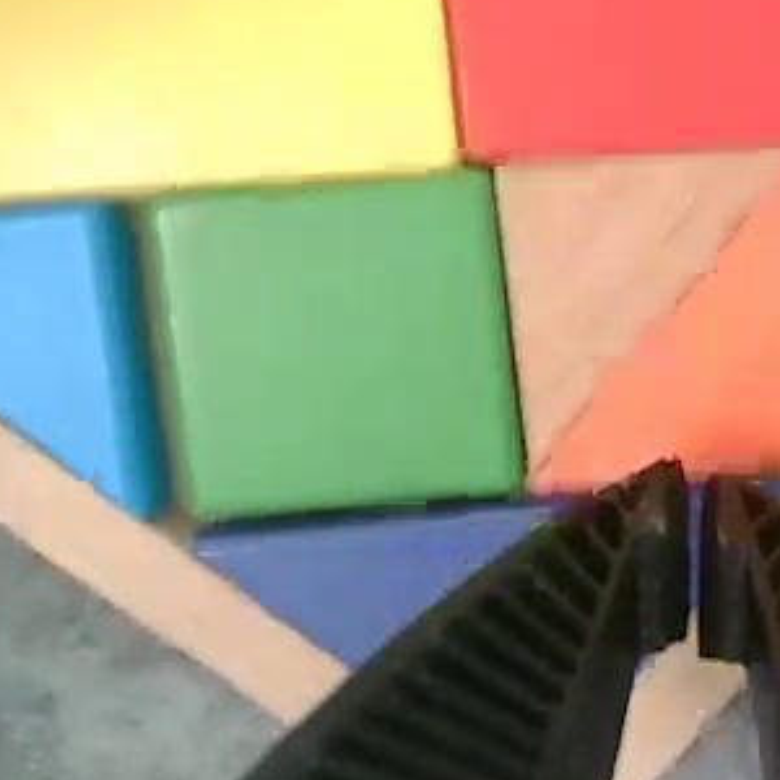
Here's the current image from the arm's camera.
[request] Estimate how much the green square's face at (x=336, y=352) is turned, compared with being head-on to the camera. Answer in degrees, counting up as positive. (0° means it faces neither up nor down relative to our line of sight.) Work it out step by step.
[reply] Normal (right, down, forward): x=-0.20, y=0.21, z=-0.96
Result: -11
